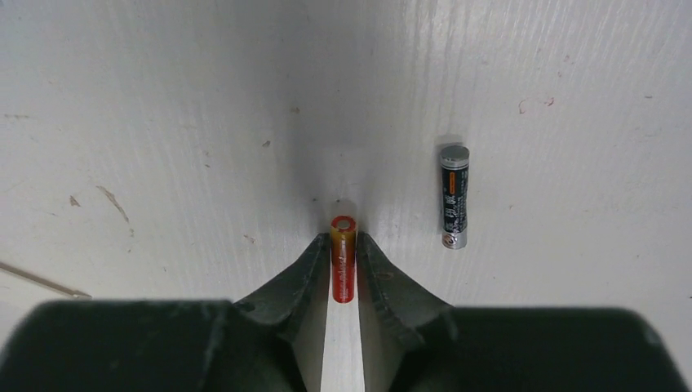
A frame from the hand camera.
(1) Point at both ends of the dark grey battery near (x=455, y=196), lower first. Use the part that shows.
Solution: (x=456, y=248) and (x=454, y=144)
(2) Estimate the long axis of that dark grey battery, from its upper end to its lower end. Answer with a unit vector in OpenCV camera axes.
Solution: x=0.19, y=0.82, z=0.55
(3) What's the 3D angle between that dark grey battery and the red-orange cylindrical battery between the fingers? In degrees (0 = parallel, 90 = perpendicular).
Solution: 12 degrees.
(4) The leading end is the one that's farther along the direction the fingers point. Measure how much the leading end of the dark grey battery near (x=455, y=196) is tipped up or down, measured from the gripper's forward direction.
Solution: 74 degrees up.
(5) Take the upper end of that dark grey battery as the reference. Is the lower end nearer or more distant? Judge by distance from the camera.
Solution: More distant.
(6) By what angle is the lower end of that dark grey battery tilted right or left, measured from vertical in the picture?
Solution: 1 degree right.
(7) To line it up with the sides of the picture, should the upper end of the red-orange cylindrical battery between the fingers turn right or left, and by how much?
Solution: 0 degrees.
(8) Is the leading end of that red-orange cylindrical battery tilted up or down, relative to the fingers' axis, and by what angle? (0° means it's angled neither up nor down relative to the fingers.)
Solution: 69 degrees up.
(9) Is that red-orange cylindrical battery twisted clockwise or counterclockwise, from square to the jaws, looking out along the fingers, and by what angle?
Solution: 1 degree clockwise.
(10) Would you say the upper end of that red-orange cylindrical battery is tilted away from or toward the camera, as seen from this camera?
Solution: Toward.
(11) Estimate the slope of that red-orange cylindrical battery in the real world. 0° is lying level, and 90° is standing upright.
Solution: 6 degrees.
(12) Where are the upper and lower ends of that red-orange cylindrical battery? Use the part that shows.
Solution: (x=344, y=215) and (x=343, y=302)
